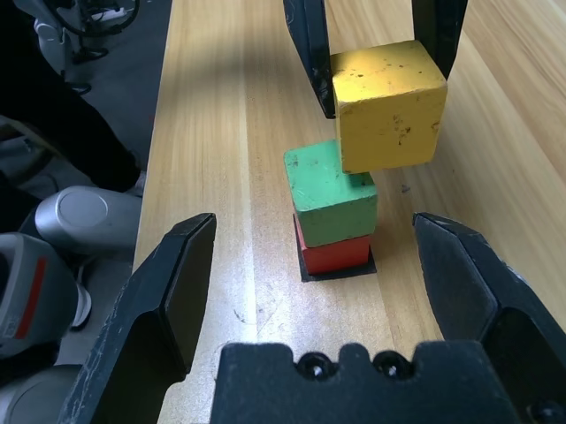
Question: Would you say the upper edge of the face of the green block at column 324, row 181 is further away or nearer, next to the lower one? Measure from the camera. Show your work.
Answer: Normal (right, down, forward): (-0.17, -0.50, -0.85)
Result: further away

